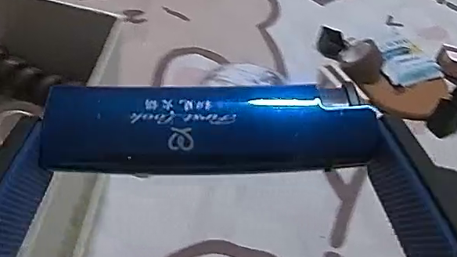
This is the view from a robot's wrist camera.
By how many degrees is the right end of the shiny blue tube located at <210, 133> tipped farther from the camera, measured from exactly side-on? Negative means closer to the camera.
3

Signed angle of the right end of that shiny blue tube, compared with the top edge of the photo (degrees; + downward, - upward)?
0

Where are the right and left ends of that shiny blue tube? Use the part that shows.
<380, 128> and <40, 127>

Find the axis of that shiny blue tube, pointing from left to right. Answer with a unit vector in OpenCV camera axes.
x=1.00, y=0.00, z=0.08

